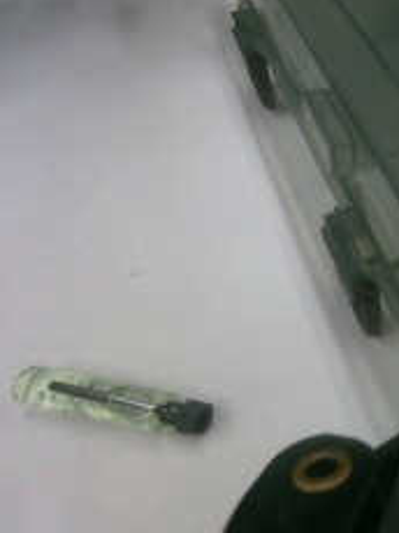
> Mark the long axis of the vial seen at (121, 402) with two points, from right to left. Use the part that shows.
(210, 420) and (14, 381)
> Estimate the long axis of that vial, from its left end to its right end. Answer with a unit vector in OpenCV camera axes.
[0.76, 0.13, -0.63]
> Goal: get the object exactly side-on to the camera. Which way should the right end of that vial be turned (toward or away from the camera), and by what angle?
turn it 43 deg away from the camera
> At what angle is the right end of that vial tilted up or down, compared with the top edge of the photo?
11 deg down
